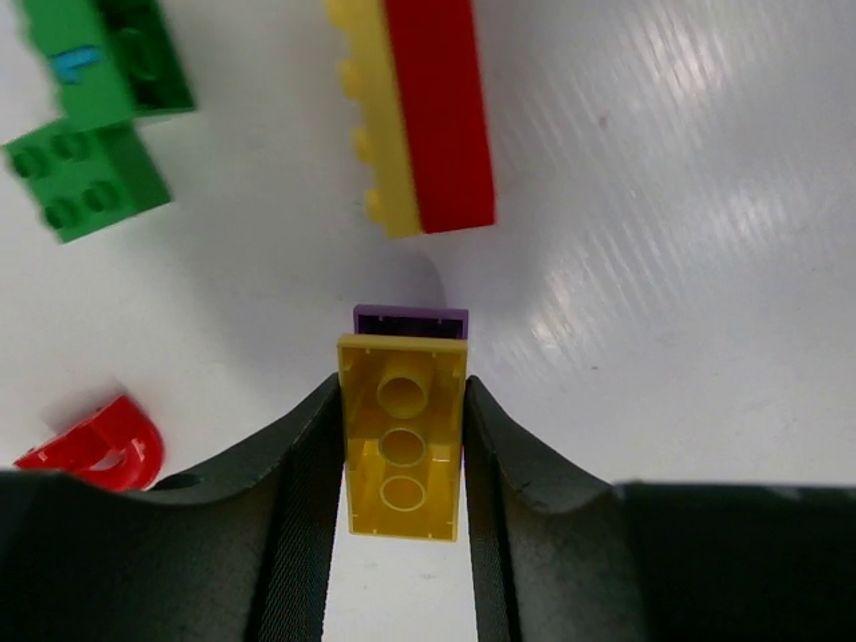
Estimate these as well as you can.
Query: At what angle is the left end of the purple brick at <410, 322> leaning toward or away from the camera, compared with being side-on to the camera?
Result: 3° away
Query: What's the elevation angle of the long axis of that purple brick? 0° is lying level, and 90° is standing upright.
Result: 4°
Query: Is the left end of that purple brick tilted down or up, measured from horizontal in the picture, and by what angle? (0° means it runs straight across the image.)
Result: 3° up
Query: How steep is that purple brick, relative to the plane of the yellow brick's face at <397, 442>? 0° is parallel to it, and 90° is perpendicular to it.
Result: 1°
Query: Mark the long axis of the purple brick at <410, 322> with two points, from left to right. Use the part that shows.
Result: <353, 318> and <467, 325>
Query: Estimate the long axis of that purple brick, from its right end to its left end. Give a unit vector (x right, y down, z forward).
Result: (-1.00, -0.05, 0.02)
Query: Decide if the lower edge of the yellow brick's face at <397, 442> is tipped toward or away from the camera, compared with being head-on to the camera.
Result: Away
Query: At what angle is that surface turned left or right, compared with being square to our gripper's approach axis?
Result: 1° left
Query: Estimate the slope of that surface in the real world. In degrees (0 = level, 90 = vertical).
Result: 6°
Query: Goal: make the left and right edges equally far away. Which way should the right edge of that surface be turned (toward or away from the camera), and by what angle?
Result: Turn it 5° away from the camera
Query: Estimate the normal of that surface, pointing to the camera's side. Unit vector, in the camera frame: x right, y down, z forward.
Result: (-0.02, 0.35, -0.94)
